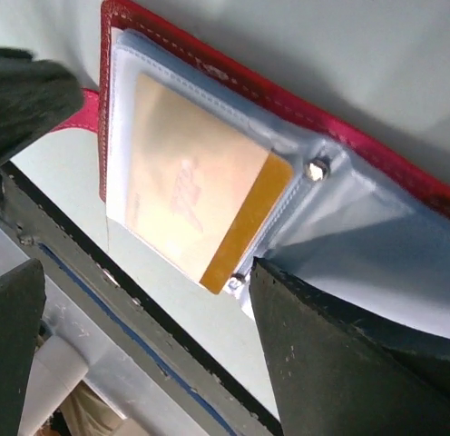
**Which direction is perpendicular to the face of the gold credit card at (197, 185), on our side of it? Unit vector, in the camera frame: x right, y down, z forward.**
x=-0.49, y=0.63, z=-0.60

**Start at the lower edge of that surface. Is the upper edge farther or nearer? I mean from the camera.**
Nearer

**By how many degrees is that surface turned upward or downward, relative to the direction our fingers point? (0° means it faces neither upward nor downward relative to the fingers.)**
1° down

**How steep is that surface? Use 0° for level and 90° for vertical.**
2°

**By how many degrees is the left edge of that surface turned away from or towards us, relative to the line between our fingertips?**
37° away

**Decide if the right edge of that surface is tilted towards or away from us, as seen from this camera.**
Towards

